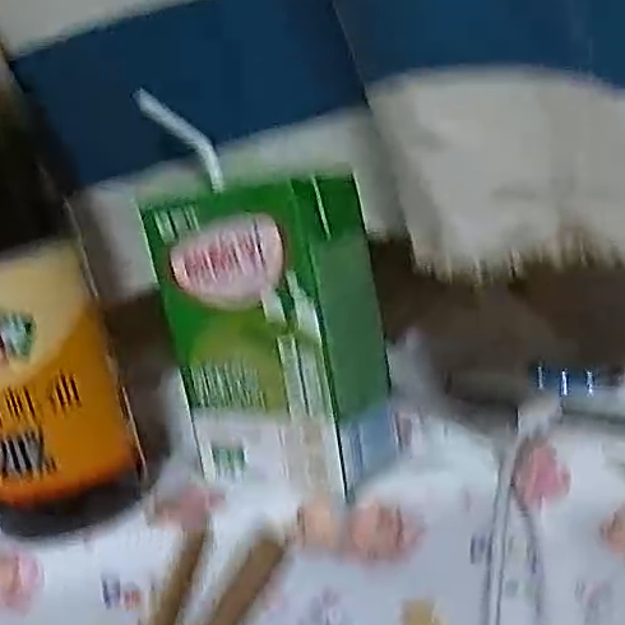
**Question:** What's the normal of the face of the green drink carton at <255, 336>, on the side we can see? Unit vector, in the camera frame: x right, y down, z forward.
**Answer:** (-0.53, 0.20, -0.83)

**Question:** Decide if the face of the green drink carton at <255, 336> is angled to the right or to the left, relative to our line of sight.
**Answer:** to the left

